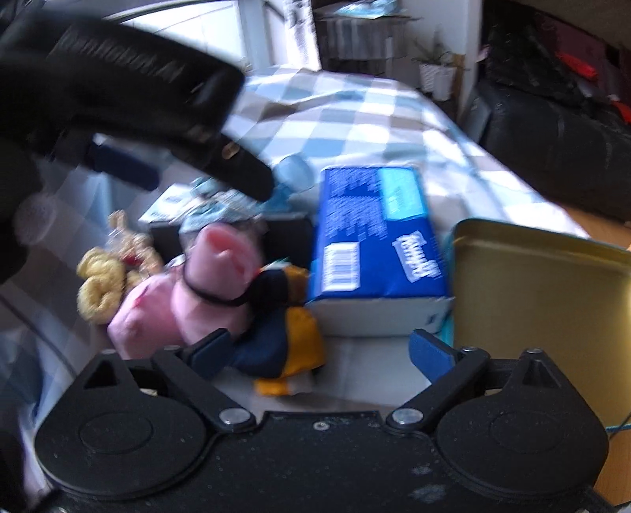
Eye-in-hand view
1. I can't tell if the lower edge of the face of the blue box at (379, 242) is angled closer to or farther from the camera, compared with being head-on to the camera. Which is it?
Closer.
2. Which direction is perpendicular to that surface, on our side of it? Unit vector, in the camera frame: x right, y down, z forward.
[-0.11, -0.65, -0.76]
